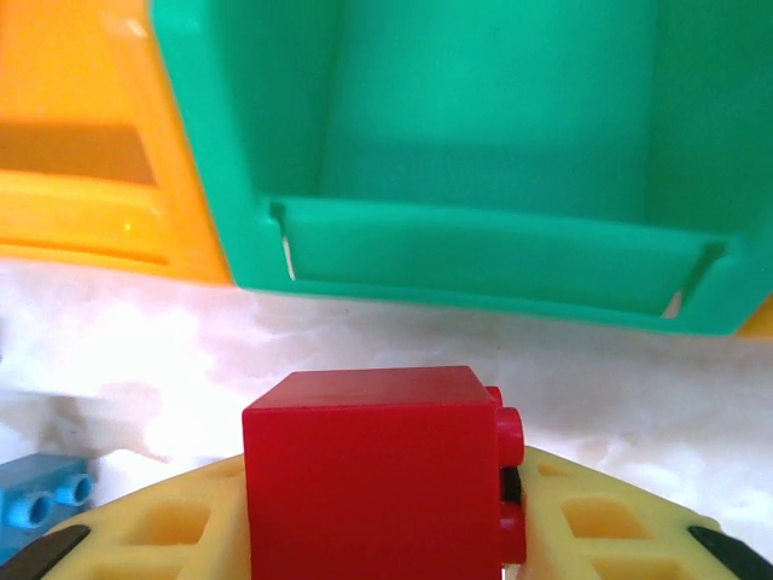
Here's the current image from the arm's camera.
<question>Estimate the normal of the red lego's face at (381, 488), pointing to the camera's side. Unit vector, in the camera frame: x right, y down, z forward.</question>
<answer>x=-0.01, y=0.03, z=-1.00</answer>
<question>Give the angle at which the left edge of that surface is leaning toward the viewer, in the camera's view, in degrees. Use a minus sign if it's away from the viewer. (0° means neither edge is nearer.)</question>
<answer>-1</answer>
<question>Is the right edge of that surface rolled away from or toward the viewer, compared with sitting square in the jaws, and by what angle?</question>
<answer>Toward by 1 degree</answer>
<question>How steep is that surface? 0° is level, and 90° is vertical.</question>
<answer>7 degrees</answer>
